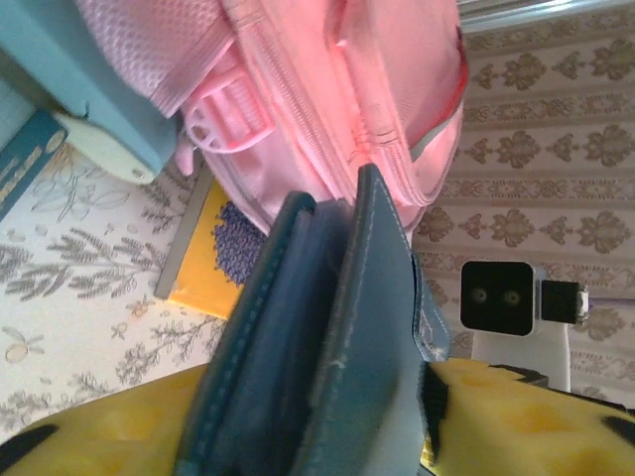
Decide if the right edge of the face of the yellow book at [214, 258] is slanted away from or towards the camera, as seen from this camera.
away from the camera
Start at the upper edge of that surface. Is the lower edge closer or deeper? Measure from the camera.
deeper
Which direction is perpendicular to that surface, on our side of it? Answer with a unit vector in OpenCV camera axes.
x=0.86, y=0.09, z=-0.51
